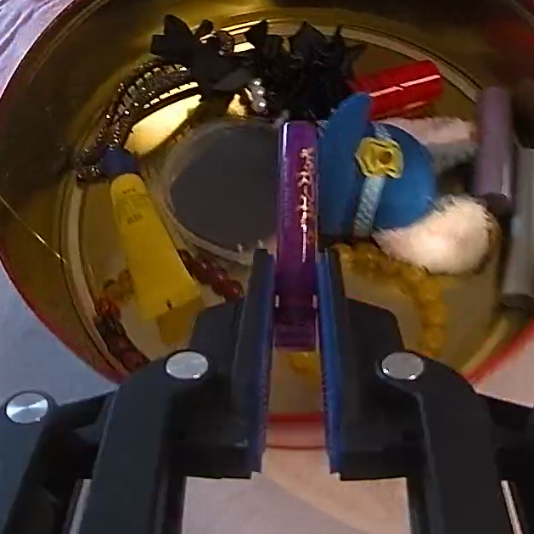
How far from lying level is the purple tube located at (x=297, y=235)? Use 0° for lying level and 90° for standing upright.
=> 5 degrees
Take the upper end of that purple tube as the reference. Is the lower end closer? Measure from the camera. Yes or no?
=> Yes
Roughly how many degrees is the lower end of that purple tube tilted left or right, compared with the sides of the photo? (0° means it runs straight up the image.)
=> 2 degrees left
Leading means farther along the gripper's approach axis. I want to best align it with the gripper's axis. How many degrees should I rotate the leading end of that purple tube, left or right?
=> Turn it 2 degrees left
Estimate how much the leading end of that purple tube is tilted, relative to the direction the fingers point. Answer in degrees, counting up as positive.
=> 33
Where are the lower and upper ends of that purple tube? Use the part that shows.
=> (x=293, y=349) and (x=302, y=121)
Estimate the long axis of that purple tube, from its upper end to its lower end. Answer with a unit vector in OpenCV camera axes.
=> [-0.07, 0.88, -0.46]
